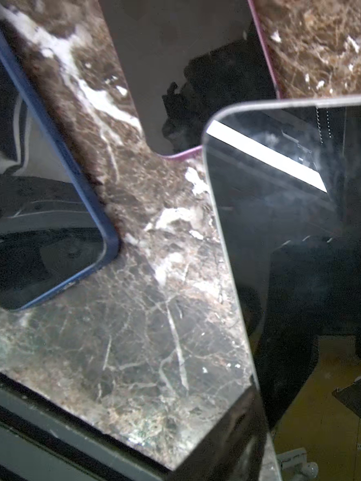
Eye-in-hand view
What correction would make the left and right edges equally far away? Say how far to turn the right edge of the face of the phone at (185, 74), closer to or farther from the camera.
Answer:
turn it 35 degrees farther from the camera
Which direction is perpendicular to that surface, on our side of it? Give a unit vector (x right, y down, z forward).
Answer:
[-0.59, 0.06, -0.81]
